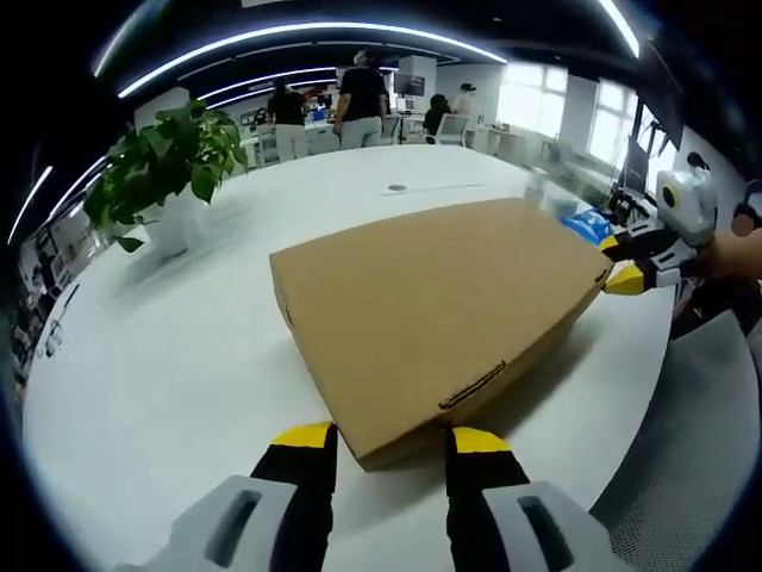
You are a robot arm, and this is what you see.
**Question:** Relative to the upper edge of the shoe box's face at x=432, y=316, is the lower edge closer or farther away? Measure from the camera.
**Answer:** closer

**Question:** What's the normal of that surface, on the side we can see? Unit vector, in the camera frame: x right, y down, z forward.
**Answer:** (-0.01, -0.74, -0.67)

